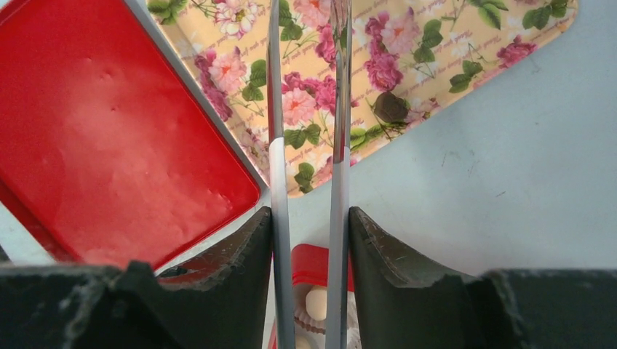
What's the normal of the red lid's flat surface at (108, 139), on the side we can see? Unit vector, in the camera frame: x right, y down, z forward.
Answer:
x=0.00, y=0.21, z=-0.98
